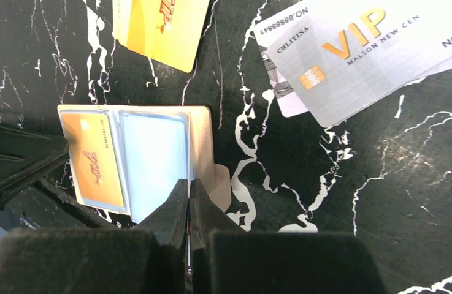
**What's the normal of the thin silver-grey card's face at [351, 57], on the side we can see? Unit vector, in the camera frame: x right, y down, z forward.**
(-0.36, 0.34, -0.87)

